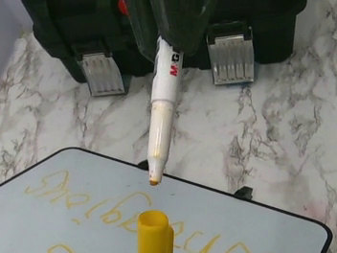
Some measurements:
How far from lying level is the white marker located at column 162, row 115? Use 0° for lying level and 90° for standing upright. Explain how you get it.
Ends: upper column 171, row 39; lower column 154, row 184
Axis, lower to upper (right, down, forward): [0.11, -0.97, 0.21]
Up: [-0.26, -0.63, -0.74]
Result: 25 deg
